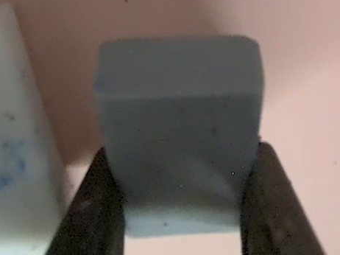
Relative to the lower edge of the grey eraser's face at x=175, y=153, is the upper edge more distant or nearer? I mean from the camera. Nearer.
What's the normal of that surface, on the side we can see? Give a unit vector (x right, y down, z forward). x=0.01, y=0.76, z=-0.64
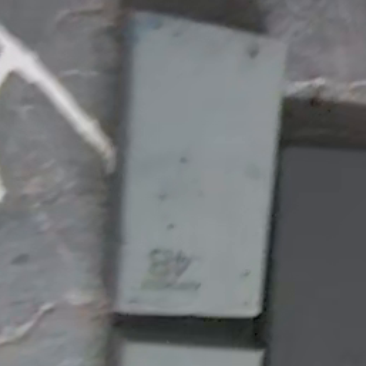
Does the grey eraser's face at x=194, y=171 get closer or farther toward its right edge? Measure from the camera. Farther.
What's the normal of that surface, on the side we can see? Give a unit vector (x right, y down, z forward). x=0.25, y=0.15, z=-0.96
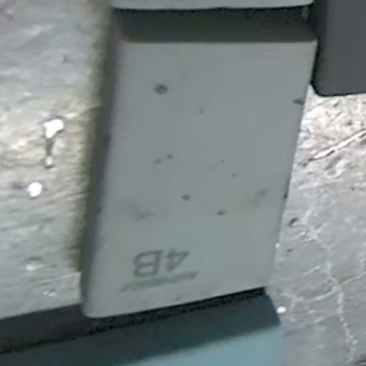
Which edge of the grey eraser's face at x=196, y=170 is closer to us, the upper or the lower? Upper.
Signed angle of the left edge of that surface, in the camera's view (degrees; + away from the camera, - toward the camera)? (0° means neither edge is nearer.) -13
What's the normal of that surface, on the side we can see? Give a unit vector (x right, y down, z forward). x=0.18, y=0.56, z=-0.81
